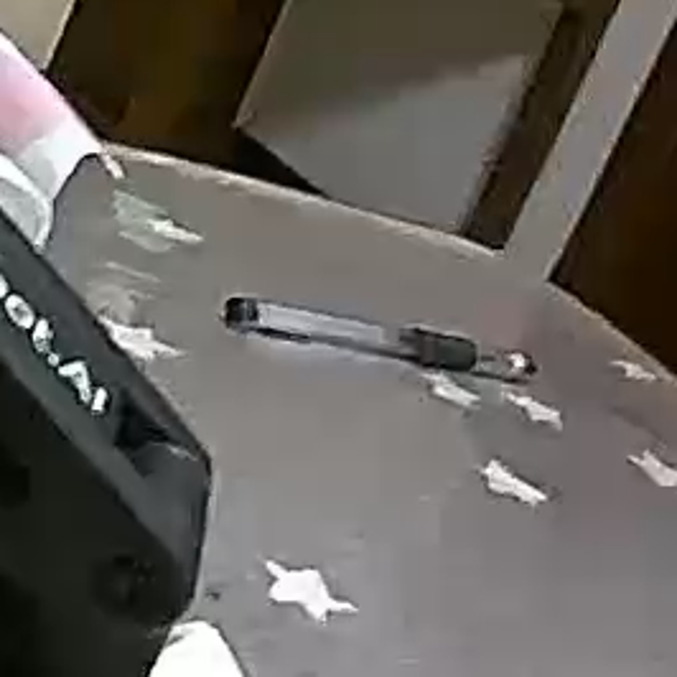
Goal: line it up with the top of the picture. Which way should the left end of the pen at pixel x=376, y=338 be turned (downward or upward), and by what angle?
turn it down by 11°
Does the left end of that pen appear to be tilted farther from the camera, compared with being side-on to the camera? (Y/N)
N
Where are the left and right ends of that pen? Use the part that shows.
x=221, y=308 and x=530, y=370
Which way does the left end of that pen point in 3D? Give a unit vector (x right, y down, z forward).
x=-0.70, y=-0.12, z=-0.70
